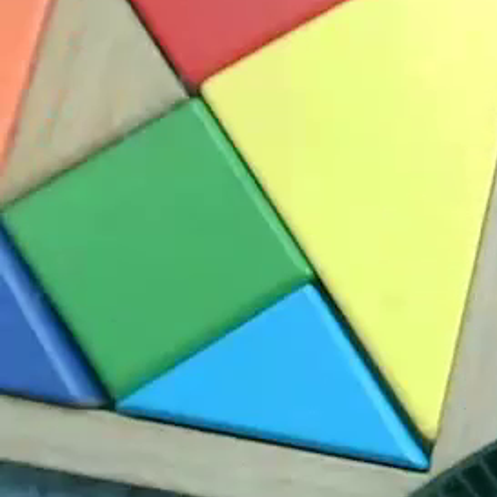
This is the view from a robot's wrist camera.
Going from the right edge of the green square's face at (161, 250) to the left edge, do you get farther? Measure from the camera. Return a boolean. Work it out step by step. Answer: Normal (right, down, forward): (-0.33, -0.19, -0.92)
Result: True
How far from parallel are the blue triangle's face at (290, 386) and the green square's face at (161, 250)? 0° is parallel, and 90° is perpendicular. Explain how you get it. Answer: Normal (right, down, forward): (-0.33, -0.19, -0.92)
Other normal: (-0.33, -0.19, -0.92)
Result: 0 degrees
